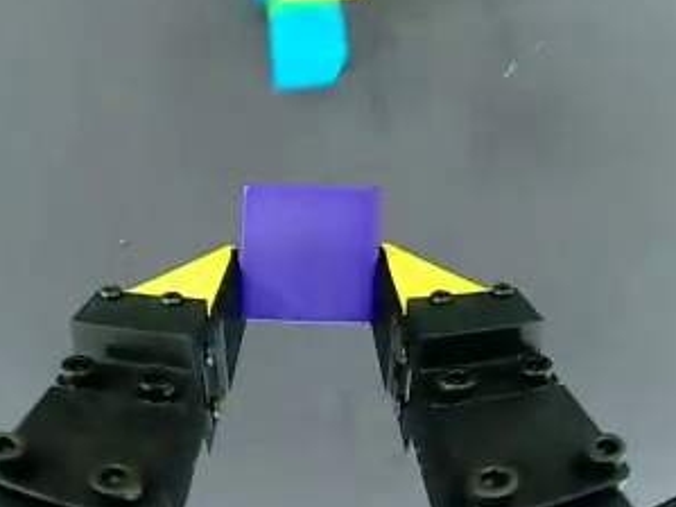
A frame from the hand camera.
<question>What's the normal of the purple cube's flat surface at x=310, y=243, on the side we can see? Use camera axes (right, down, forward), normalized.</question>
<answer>(0.05, 0.04, -1.00)</answer>
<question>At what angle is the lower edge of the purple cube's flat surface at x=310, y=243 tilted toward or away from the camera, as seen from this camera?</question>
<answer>Away from the camera by 1°.</answer>
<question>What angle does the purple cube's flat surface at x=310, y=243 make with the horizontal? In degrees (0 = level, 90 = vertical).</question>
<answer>6°.</answer>
